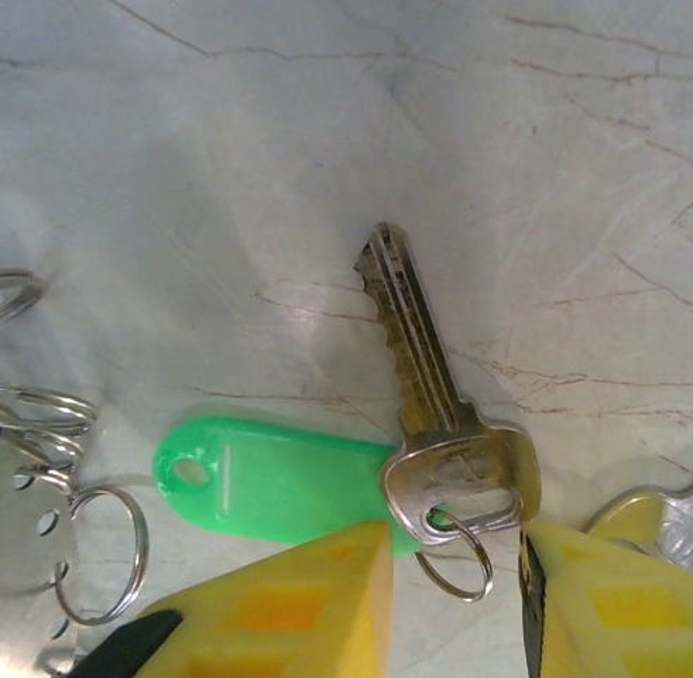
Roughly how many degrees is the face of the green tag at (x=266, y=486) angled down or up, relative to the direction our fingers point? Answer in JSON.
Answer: {"direction": "up", "degrees": 3}
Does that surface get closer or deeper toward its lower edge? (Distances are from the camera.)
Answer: deeper
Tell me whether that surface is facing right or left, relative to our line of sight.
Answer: left
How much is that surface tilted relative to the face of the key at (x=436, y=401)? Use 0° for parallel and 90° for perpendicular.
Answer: 1 degree
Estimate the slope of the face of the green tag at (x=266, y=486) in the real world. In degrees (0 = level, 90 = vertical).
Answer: 4 degrees
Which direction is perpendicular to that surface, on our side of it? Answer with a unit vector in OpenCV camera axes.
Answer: x=-0.27, y=0.39, z=-0.88
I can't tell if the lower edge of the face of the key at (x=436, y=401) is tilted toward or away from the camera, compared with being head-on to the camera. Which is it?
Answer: away
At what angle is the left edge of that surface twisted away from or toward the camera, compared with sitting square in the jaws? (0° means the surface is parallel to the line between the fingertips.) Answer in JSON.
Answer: {"direction": "away", "degrees": 5}
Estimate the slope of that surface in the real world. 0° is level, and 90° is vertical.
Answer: 3 degrees
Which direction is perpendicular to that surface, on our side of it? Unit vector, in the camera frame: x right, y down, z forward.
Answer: x=-0.25, y=0.39, z=-0.89
